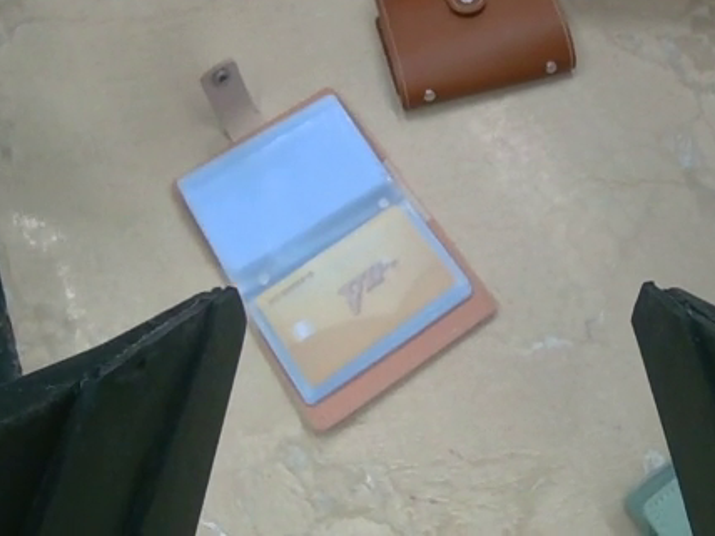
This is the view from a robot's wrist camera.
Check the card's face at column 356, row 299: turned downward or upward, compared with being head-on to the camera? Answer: Up
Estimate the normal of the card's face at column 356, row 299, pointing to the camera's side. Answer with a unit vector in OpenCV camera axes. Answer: x=-0.11, y=-0.34, z=-0.93
